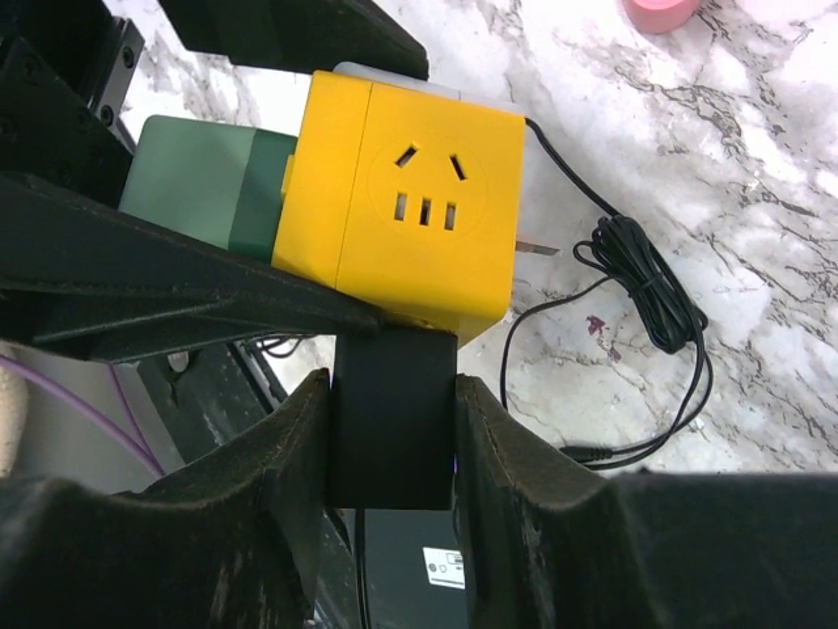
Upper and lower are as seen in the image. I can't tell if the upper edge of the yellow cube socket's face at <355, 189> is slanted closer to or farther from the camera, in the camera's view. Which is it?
farther from the camera
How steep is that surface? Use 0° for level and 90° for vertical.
47 degrees
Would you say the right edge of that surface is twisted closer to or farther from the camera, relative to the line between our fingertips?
farther from the camera
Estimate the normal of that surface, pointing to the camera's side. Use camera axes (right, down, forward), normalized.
x=0.16, y=-0.23, z=-0.96
